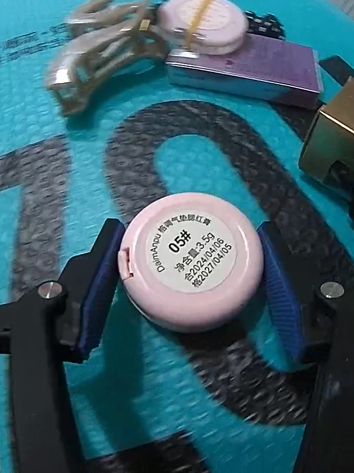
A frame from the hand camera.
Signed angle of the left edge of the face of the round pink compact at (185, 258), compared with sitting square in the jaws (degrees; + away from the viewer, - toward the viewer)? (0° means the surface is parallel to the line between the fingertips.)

-1

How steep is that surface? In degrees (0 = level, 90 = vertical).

1°.

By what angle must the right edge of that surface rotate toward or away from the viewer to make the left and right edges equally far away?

Turn it 1° toward the viewer.

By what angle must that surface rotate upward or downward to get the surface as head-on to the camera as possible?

Turn it 19° downward.

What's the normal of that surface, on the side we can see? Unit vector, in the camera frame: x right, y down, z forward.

(0.00, -0.39, -0.92)

